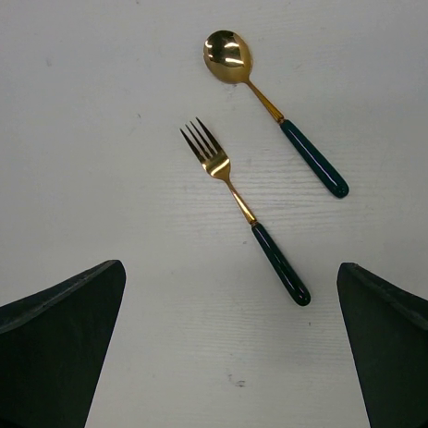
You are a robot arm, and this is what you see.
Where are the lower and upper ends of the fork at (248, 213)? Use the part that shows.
(306, 305) and (190, 121)
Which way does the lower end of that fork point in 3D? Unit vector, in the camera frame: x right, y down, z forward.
(0.51, 0.84, -0.19)
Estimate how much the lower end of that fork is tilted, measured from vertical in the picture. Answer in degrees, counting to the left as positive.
-32
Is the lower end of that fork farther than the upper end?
No.
